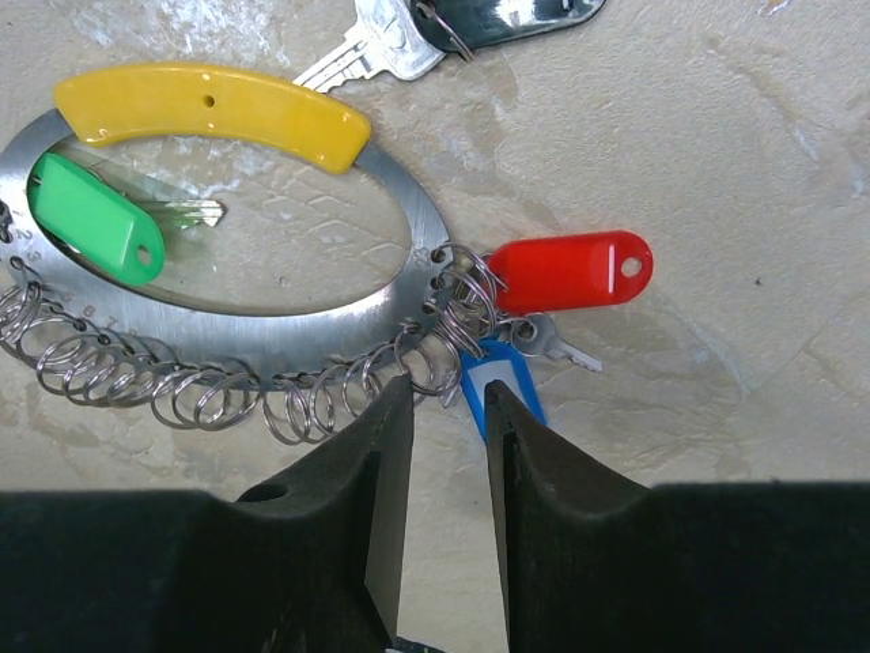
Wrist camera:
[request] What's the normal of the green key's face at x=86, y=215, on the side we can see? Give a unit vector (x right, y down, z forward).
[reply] [-0.31, 0.23, -0.92]
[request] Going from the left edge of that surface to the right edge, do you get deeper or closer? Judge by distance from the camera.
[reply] Closer
